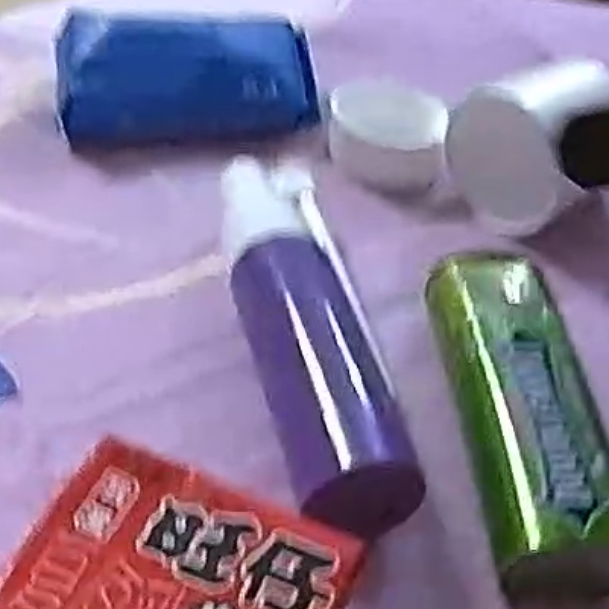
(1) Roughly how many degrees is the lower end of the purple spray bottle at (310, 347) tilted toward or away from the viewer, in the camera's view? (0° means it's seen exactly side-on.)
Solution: Toward the viewer by 48°.
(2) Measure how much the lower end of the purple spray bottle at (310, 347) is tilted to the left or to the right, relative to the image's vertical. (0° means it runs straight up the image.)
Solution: To the right by 19°.
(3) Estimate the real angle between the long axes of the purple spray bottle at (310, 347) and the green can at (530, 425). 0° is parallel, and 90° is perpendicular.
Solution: 6°.
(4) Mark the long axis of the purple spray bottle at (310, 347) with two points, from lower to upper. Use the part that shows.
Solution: (372, 542) and (240, 156)
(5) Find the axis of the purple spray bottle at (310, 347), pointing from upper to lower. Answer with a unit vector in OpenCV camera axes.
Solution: (0.23, 0.63, -0.75)
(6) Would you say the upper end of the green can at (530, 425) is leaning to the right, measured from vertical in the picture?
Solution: No.
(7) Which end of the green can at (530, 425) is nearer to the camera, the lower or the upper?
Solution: The lower end.
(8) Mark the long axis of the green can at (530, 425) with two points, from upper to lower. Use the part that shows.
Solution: (466, 249) and (581, 605)
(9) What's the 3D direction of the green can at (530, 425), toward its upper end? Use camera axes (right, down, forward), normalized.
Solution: (-0.13, -0.68, 0.73)
